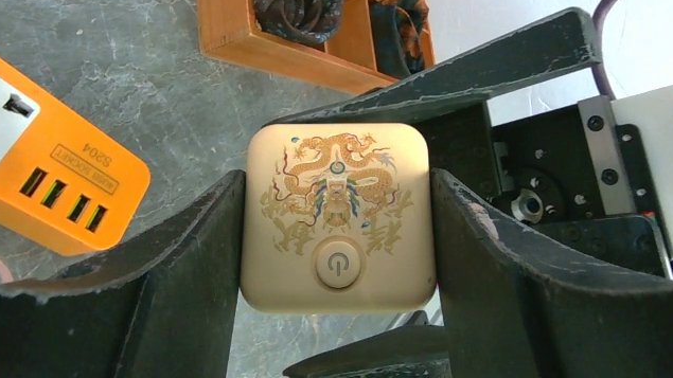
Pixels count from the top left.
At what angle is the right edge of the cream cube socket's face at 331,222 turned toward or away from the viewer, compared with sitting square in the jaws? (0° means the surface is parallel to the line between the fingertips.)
toward by 1°
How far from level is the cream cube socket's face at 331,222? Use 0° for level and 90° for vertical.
58°
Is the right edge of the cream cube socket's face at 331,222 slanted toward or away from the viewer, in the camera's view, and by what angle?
toward by 3°
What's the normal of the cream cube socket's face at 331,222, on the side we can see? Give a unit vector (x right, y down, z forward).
(-0.04, -0.08, -1.00)
